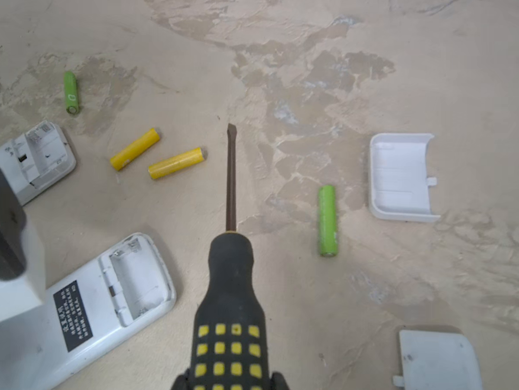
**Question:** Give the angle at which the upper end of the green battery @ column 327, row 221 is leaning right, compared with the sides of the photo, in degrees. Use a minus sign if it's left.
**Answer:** -2

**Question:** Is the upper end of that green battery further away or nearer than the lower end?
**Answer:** Further away.

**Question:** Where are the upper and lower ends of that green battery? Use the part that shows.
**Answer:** column 326, row 185 and column 328, row 256

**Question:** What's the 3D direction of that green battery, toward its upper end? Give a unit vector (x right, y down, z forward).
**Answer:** x=0.05, y=-0.89, z=0.44

